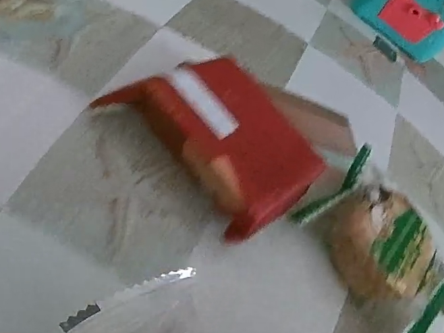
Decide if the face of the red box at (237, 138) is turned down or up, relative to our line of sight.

up

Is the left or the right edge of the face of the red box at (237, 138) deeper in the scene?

right

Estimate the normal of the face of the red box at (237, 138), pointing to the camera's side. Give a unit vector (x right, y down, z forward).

(0.32, -0.40, -0.86)

